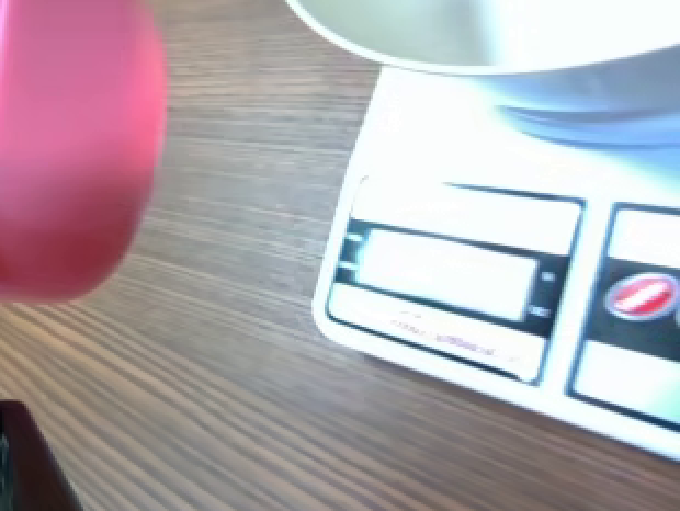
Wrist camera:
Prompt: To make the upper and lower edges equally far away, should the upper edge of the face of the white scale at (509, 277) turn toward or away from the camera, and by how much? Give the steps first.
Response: Normal (right, down, forward): x=-0.50, y=-0.16, z=-0.85
Result: turn it toward the camera by 9 degrees

